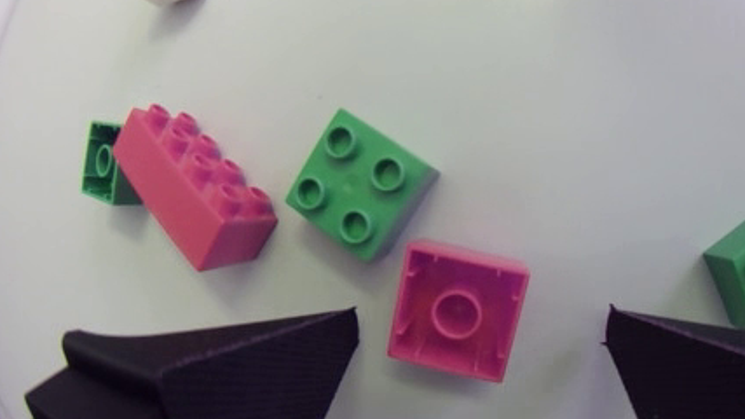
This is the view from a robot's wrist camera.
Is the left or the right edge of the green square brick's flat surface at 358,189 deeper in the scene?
the left edge
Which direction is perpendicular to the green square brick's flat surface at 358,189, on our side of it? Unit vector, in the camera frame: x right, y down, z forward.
(-0.31, -0.01, -0.95)
